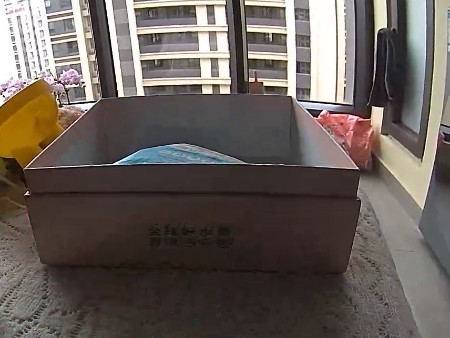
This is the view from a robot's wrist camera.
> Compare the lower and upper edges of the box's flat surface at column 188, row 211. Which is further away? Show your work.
Normal (right, down, forward): [0.03, 0.32, -0.95]
Result: lower
